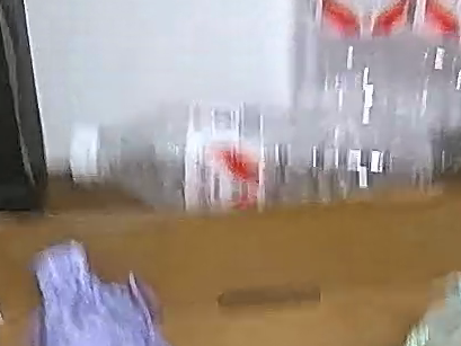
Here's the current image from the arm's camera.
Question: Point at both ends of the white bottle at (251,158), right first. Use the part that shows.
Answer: (432,155) and (70,164)

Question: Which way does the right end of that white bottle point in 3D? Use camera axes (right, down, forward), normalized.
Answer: [1.00, -0.03, -0.09]

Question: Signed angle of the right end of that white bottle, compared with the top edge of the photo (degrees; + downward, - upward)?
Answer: -1

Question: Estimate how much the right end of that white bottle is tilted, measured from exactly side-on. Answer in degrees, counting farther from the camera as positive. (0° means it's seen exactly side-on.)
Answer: -4

